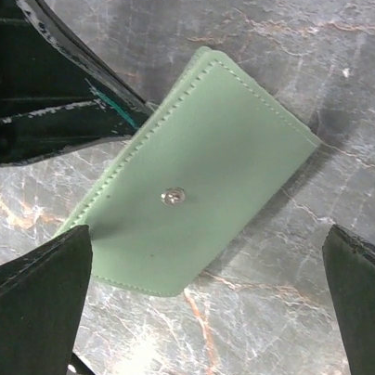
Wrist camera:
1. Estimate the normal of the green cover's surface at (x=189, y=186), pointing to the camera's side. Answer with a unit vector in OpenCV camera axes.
[0.34, 0.60, -0.72]
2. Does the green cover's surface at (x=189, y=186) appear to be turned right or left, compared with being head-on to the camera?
Right
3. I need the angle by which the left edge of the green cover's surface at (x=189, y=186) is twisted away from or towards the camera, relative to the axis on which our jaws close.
23 degrees towards the camera
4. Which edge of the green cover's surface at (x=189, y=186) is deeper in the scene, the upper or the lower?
The lower edge
